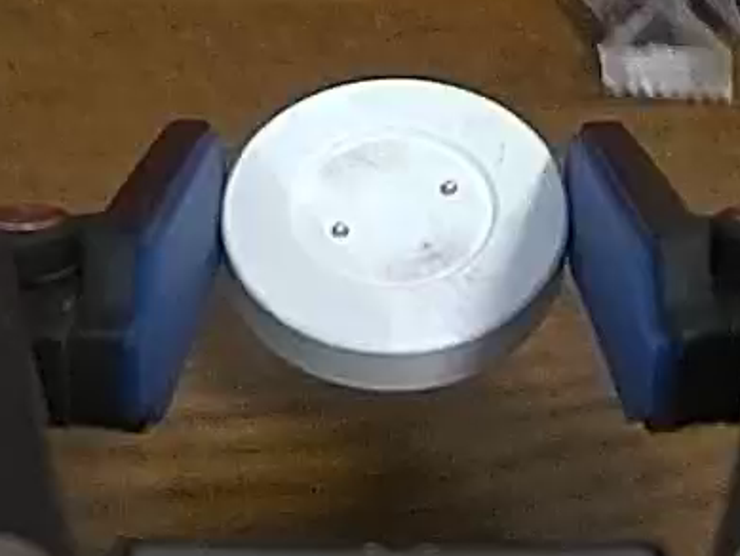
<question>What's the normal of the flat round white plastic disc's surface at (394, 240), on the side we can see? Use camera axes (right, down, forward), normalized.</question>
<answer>(0.02, -0.53, -0.85)</answer>
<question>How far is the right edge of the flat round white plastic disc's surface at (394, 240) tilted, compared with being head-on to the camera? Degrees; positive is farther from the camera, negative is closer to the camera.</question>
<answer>2</answer>
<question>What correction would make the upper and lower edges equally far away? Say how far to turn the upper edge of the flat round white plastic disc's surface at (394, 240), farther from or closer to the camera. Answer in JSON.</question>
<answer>{"turn": "closer", "degrees": 33}</answer>
